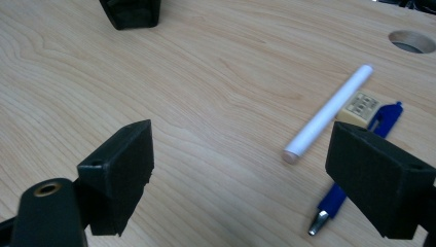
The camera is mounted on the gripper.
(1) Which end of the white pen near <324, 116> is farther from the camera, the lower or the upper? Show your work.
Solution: Ends: upper <369, 65>; lower <286, 161>
Axis, lower to upper (right, down, forward): (0.70, -0.57, 0.43)
Result: The upper end.
